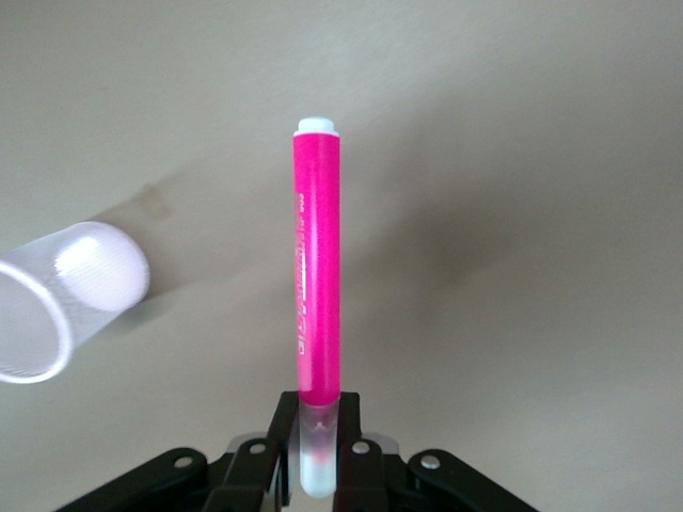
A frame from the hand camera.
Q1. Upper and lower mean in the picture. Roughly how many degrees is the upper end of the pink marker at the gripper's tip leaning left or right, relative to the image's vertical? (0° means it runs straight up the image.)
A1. 0°

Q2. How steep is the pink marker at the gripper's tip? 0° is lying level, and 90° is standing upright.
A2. 16°

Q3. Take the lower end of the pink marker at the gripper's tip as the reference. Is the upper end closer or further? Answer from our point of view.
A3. closer

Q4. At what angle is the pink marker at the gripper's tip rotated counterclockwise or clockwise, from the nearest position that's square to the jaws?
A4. clockwise by 1°

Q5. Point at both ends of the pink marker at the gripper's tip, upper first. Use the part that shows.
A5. (316, 117) and (319, 496)

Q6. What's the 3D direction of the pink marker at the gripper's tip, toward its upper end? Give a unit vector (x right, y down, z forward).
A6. (0.00, -0.99, -0.10)

